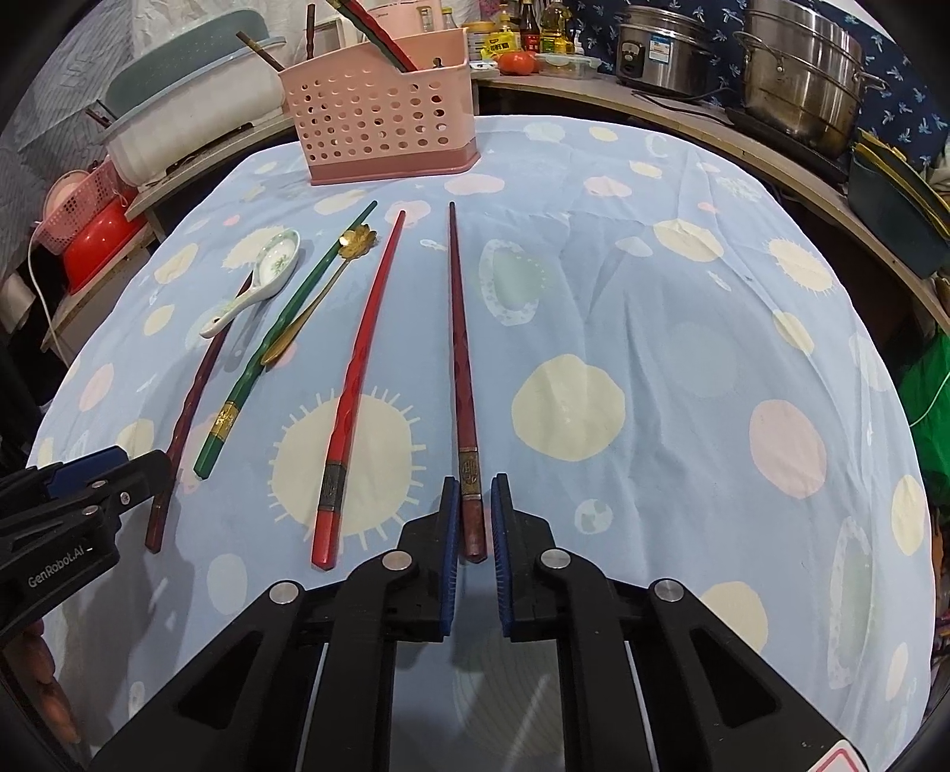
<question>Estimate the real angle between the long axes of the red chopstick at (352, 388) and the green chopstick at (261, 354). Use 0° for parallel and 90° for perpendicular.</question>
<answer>11 deg</answer>
